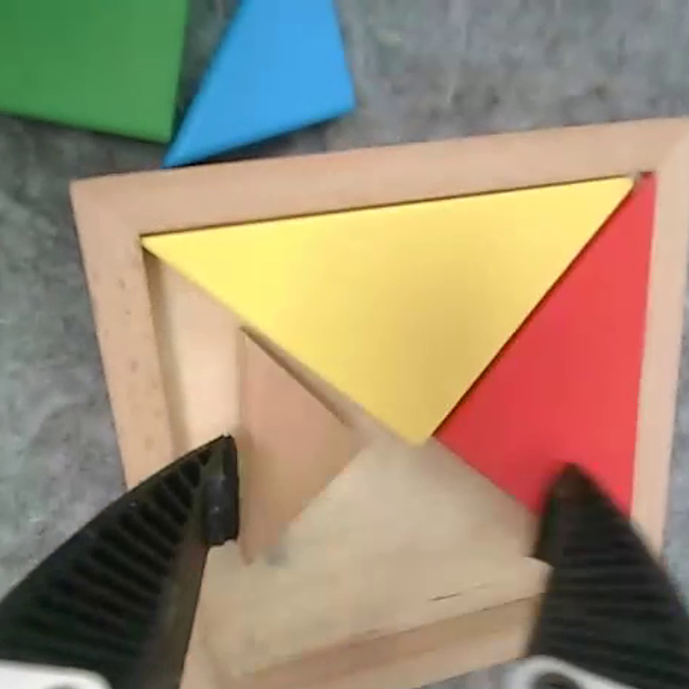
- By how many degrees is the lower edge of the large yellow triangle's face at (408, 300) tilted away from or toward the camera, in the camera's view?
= away by 11 deg
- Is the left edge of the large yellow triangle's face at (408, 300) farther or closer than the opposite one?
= closer
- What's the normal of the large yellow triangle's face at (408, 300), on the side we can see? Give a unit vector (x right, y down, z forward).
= (0.31, 0.23, -0.92)
